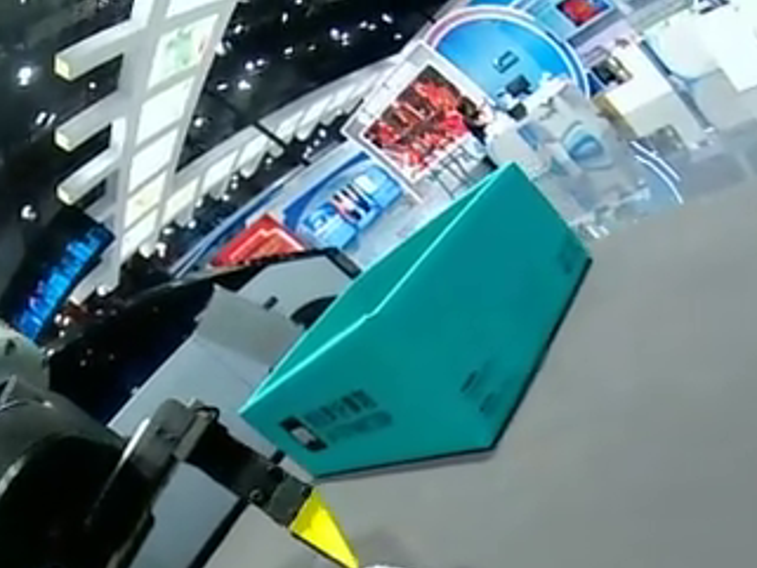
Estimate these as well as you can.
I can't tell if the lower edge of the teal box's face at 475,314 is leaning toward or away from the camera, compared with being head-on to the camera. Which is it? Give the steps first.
Normal (right, down, forward): x=0.52, y=-0.36, z=-0.77
Result: Toward the camera.
